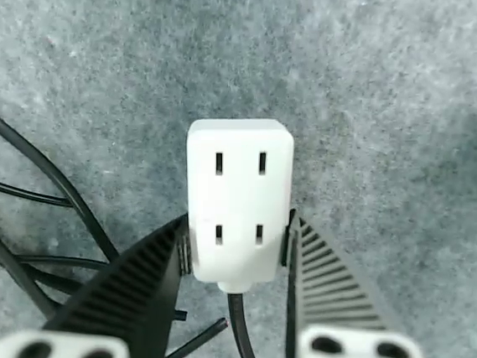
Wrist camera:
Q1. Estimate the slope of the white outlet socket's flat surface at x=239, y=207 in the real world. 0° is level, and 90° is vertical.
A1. 4°

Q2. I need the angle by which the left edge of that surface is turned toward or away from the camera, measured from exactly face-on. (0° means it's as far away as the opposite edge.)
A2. 2° toward the camera

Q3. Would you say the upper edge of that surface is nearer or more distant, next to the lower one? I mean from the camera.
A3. nearer

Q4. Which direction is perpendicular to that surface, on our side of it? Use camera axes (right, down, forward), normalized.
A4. [0.03, 0.34, -0.94]

